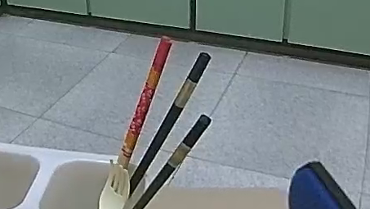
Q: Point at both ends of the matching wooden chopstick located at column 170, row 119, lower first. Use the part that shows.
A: column 131, row 185 and column 207, row 52
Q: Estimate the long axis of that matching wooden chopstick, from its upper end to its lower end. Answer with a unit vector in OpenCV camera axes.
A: x=-0.47, y=0.83, z=0.29
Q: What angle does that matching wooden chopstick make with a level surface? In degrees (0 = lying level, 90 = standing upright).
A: 60 degrees
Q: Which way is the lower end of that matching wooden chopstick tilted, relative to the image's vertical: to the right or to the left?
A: to the left
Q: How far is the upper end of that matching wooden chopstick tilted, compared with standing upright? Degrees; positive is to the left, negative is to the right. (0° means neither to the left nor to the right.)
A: -28
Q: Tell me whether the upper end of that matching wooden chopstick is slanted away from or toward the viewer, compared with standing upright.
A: away from the viewer
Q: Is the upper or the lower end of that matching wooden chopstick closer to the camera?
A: the upper end
